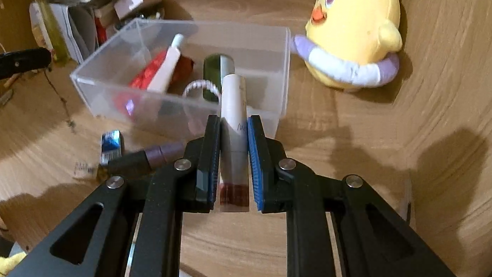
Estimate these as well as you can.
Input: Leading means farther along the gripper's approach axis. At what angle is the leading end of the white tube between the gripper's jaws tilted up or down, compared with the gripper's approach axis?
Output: 38 degrees up
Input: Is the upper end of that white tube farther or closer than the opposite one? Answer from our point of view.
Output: farther
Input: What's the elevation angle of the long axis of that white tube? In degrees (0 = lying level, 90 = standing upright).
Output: 16 degrees
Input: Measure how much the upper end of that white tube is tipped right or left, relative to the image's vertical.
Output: 0 degrees
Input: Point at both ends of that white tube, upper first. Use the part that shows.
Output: 233,74 and 234,211
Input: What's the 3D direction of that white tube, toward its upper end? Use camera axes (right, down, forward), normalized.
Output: (-0.03, -0.95, 0.32)
